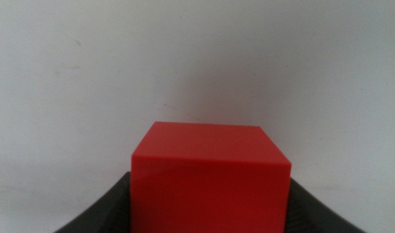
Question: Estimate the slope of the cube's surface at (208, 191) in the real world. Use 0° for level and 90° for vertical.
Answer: 2°.

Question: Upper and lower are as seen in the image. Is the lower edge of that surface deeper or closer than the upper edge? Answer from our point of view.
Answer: Deeper.

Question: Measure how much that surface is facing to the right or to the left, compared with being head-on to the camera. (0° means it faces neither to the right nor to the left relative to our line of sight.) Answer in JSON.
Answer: {"direction": "right", "degrees": 2}

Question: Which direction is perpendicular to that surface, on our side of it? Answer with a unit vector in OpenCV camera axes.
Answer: (0.01, 0.13, -0.99)

